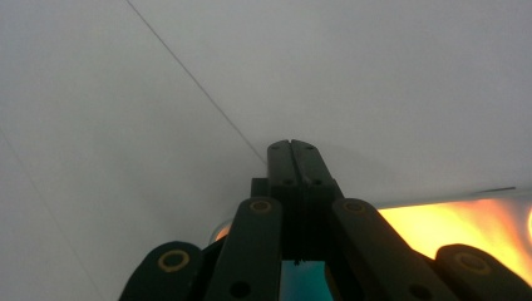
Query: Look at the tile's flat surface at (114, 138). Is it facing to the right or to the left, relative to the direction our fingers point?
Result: left
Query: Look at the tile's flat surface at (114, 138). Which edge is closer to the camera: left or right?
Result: right
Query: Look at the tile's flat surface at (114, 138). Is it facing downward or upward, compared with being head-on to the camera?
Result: up
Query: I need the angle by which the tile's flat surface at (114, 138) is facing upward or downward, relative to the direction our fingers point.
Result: up by 26°
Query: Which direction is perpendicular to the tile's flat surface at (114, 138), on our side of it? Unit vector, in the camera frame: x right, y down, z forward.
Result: (-0.15, -0.13, -0.98)
